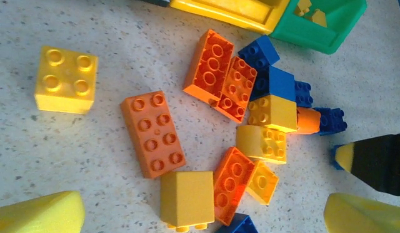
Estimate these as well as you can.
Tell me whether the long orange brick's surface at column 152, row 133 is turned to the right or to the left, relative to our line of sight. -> right
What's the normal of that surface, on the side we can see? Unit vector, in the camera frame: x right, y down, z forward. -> x=0.47, y=-0.17, z=-0.86
